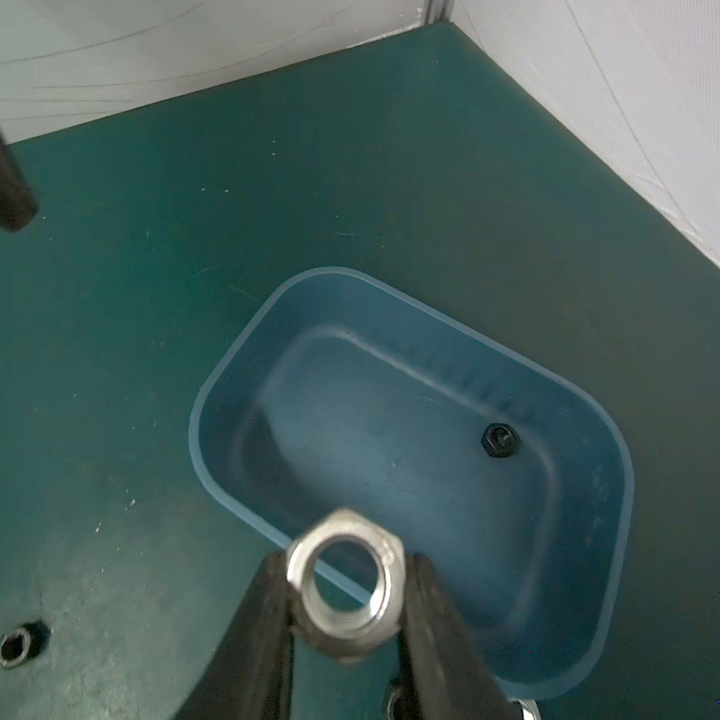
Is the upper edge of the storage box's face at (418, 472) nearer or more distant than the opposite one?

More distant

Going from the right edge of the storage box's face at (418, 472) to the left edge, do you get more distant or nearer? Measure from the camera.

Nearer

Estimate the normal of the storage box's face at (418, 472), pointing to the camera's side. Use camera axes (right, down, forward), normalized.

(0.13, -0.45, -0.88)

